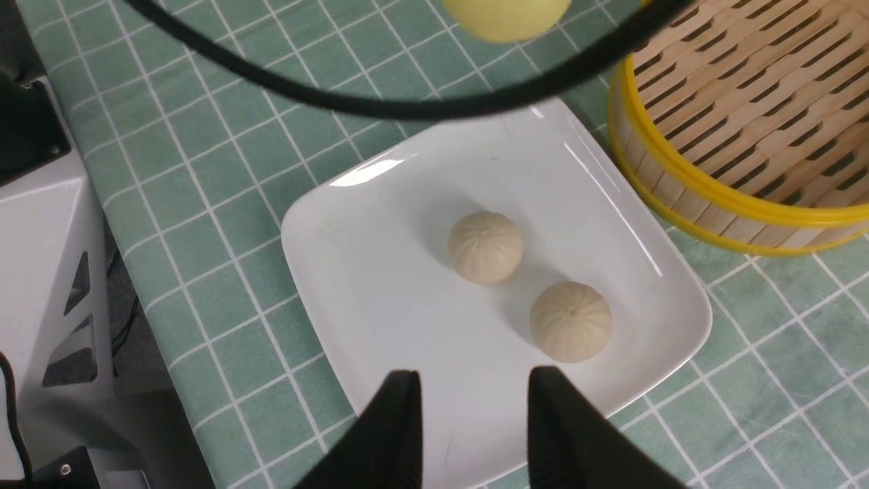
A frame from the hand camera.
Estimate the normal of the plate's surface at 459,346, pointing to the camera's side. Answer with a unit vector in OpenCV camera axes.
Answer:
(-0.09, -0.37, -0.92)
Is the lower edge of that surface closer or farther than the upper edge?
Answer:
Closer.
